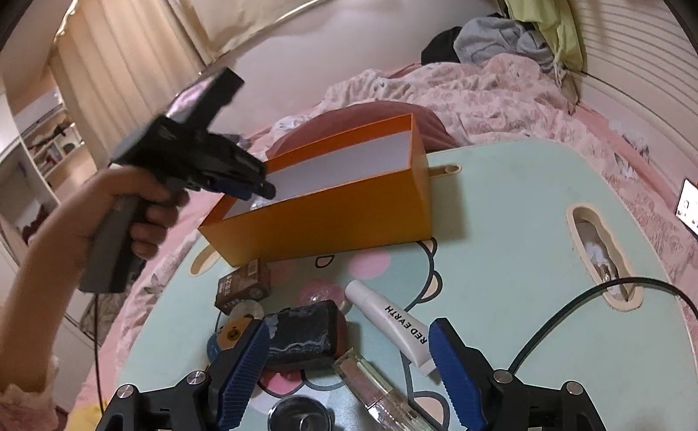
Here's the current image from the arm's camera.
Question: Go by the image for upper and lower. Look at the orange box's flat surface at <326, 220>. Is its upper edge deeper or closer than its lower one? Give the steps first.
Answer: Normal (right, down, forward): (-0.19, 0.65, -0.74)
Result: Closer.

